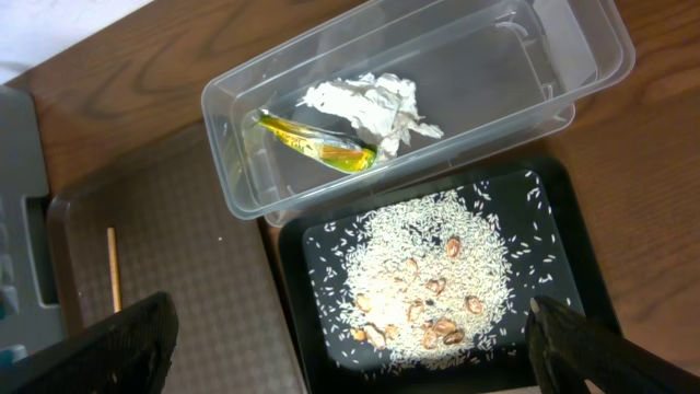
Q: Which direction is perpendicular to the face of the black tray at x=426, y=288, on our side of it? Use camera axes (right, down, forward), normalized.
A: [-0.25, -0.07, -0.97]
